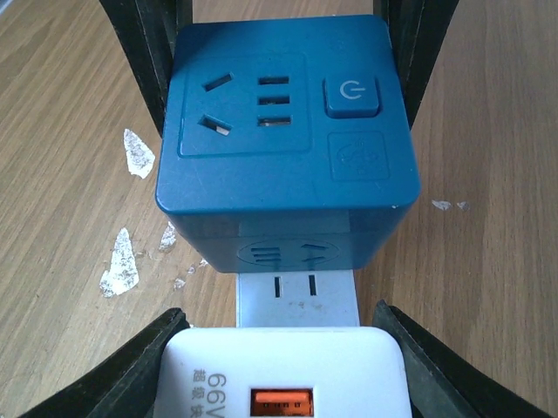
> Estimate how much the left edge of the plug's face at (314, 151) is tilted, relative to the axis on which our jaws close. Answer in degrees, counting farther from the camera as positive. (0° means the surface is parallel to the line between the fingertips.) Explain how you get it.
Normal (right, down, forward): x=-0.05, y=-0.37, z=-0.93
Line between the fingertips: x=1.00, y=-0.01, z=-0.01
Result: 2
